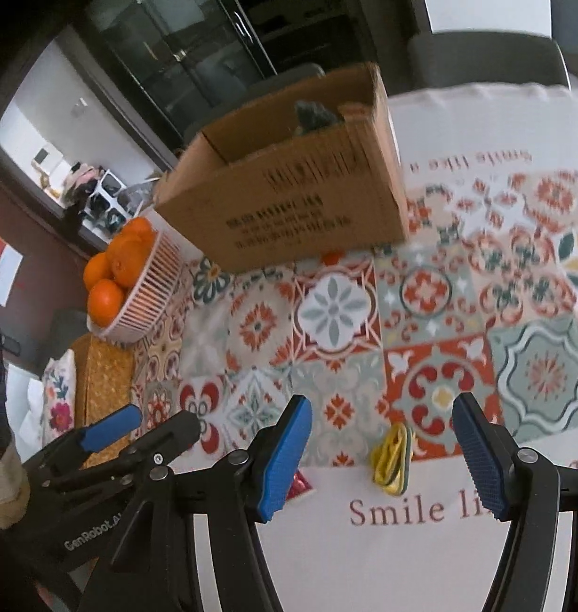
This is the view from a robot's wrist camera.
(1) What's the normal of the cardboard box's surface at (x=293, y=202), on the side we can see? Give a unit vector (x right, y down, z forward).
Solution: [-0.11, 0.92, -0.39]
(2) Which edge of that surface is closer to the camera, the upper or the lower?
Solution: The upper edge
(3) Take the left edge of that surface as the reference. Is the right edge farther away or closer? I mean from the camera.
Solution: Closer
